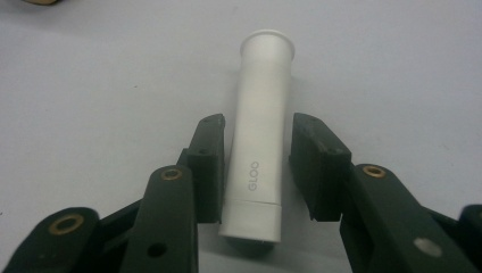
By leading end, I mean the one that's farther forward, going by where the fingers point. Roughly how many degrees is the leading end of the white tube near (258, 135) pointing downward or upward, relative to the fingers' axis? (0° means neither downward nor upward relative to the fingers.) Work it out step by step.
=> Ends: upper (270, 30); lower (247, 239)
Axis, lower to upper (right, down, forward): x=0.13, y=-0.91, z=0.40
Fingers: x=-0.01, y=-0.31, z=0.95
Result: 49° up.
